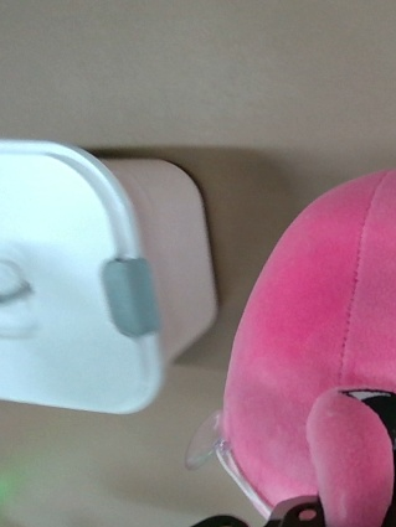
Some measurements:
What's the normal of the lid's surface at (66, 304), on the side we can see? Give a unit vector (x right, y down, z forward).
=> [-0.54, 0.29, -0.79]
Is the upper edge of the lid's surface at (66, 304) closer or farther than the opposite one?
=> closer
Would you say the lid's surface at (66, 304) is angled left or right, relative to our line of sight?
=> left
